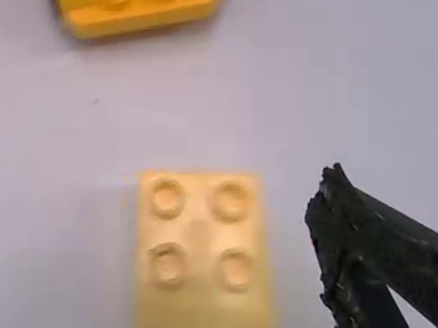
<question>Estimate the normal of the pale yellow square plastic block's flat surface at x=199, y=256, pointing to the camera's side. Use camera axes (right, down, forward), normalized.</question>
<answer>(0.13, -0.26, -0.96)</answer>
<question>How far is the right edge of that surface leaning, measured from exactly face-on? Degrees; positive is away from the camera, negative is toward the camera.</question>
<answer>5</answer>
